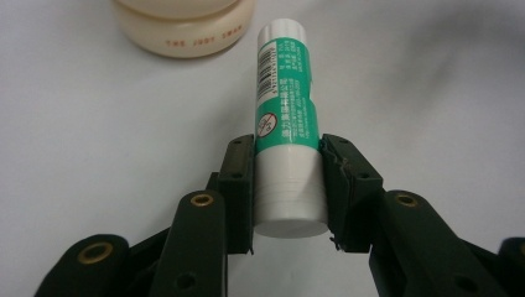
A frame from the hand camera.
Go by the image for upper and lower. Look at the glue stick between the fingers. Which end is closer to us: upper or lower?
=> lower
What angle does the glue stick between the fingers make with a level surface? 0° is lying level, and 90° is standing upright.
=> 2 degrees
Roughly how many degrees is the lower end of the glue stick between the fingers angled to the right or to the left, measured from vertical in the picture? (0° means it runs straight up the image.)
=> right by 2 degrees
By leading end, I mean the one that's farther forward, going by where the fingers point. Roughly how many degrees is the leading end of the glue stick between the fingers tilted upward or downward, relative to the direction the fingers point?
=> up by 45 degrees
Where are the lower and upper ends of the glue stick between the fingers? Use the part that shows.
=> x=288, y=237 and x=282, y=18
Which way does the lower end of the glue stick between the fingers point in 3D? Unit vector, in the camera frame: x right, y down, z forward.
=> x=-0.02, y=0.89, z=-0.46
